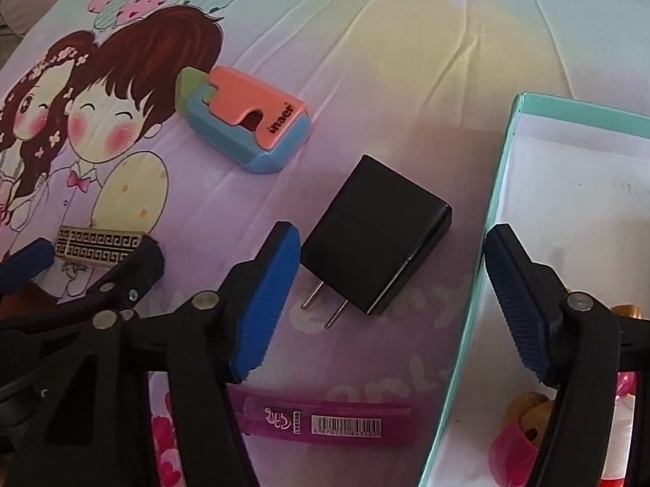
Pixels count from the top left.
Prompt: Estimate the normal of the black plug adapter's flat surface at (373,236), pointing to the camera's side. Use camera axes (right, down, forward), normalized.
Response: [-0.34, -0.15, -0.93]

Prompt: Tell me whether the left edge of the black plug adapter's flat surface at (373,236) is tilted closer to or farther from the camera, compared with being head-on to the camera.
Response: farther

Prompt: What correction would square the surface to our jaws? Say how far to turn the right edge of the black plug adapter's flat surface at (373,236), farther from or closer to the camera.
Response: turn it farther from the camera by 10°

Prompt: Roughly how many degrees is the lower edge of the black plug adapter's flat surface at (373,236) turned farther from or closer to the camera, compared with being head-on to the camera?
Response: closer by 9°

